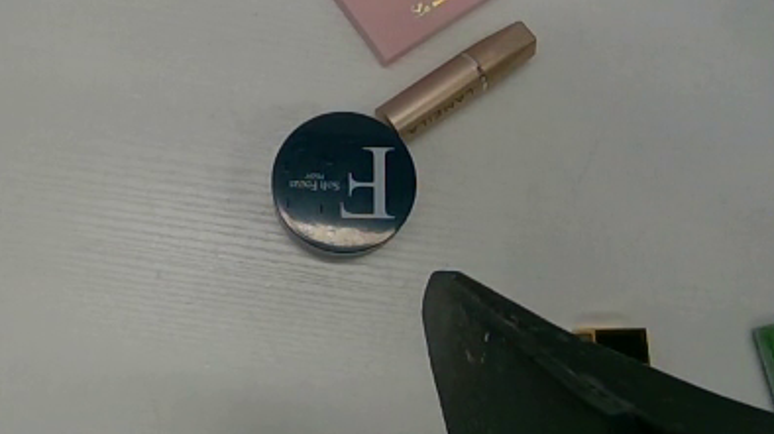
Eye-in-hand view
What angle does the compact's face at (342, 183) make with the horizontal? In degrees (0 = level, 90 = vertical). 2 deg
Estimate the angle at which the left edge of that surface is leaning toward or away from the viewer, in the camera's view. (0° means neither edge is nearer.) 5 deg toward the viewer
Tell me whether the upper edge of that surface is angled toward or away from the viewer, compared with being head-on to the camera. away from the viewer
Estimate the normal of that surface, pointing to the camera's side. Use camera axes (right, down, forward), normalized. (0.14, -0.13, -0.98)
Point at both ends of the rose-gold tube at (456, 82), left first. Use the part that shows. (386, 129) and (531, 32)
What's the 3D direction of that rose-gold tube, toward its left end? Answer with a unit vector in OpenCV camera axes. (-0.81, 0.56, -0.18)
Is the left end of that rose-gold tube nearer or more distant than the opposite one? nearer
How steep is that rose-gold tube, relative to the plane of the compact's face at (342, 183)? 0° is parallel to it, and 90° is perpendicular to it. 0 deg
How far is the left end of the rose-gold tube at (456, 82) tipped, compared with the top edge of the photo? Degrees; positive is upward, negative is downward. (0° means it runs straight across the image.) -34
